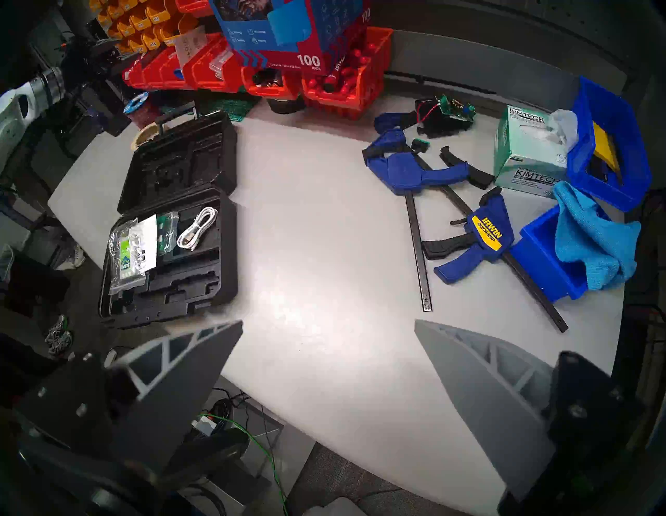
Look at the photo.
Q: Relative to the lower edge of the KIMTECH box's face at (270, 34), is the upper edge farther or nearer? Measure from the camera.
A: nearer
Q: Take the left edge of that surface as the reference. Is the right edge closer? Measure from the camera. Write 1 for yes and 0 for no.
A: 1
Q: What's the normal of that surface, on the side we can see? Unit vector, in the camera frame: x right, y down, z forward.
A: x=-0.40, y=0.89, z=-0.23
